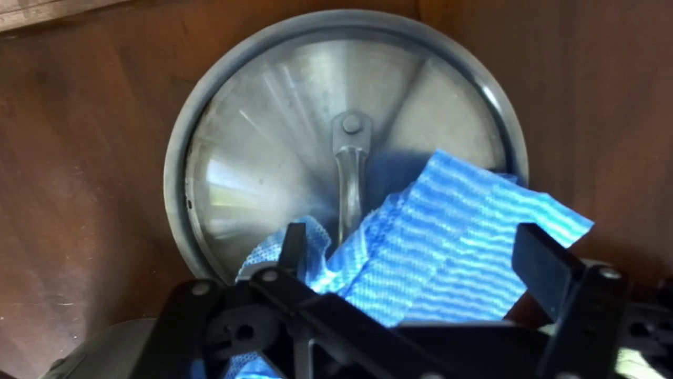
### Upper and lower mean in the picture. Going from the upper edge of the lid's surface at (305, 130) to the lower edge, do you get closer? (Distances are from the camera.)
No.

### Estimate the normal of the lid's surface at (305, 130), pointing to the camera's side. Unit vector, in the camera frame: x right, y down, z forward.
(-0.04, 0.36, -0.93)

